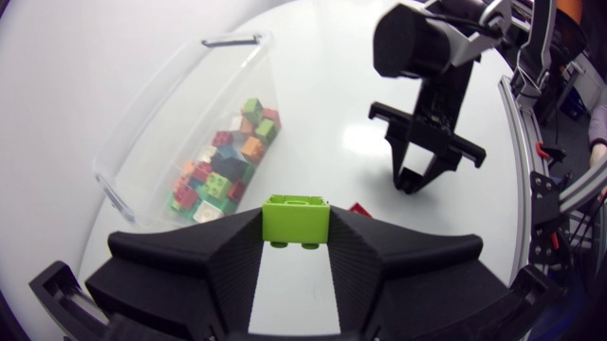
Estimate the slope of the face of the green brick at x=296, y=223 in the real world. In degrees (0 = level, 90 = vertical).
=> 32°.
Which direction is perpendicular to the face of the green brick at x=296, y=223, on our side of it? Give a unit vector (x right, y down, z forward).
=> [0.01, 0.06, -1.00]
